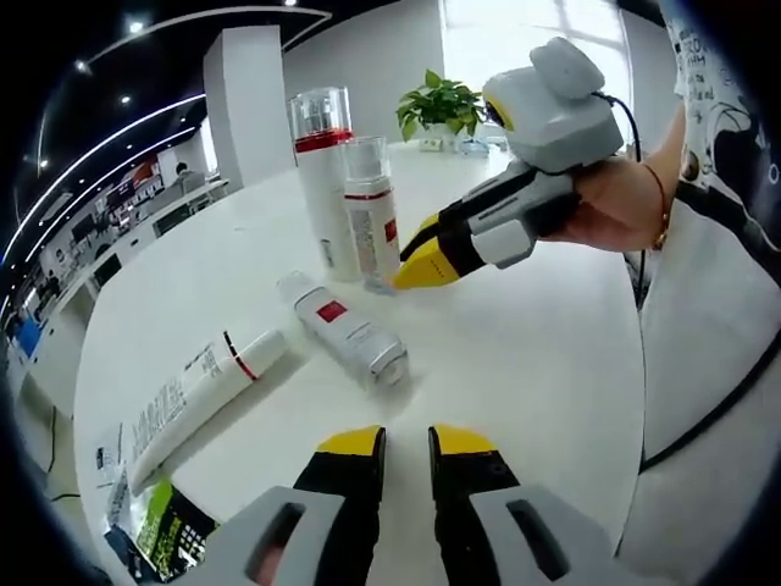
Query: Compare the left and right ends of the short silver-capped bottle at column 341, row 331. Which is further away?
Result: Left.
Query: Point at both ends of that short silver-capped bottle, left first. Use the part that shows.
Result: column 284, row 276 and column 402, row 382
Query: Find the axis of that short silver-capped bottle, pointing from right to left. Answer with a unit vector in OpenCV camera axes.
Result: [-0.68, -0.42, 0.60]
